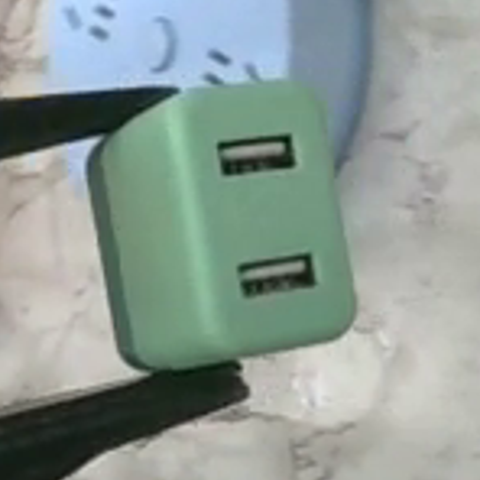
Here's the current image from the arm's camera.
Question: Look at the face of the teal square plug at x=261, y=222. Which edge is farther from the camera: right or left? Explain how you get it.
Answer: Normal (right, down, forward): (0.37, -0.13, -0.92)
Result: Right.

